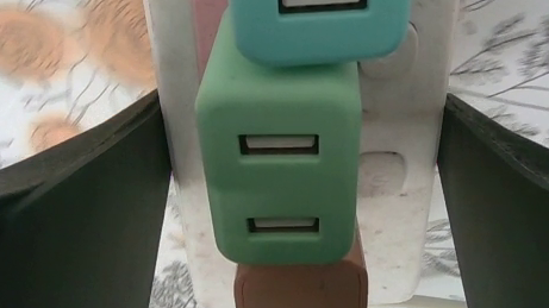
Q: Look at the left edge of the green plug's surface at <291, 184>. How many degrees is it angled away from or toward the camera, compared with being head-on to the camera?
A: 2° away
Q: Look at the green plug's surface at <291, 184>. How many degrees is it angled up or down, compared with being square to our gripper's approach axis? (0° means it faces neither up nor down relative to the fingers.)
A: 26° up
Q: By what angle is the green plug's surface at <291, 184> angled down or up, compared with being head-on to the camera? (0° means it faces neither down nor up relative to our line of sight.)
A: 41° down
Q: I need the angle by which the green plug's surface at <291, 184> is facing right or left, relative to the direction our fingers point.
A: 1° right
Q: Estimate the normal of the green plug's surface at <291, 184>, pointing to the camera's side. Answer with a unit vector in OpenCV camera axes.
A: (-0.05, 0.61, -0.79)
